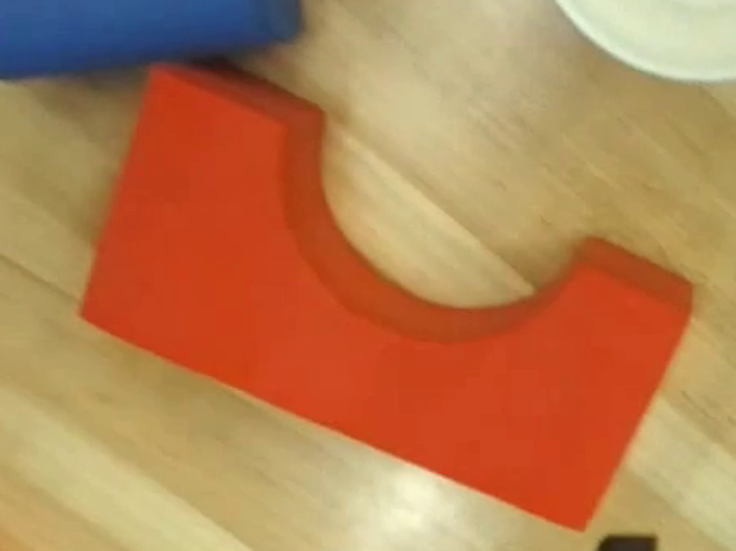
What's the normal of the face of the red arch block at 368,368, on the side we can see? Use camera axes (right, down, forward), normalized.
(-0.27, 0.24, -0.93)
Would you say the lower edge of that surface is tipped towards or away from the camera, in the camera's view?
away
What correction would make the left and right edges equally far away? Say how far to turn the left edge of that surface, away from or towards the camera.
turn it 16° towards the camera
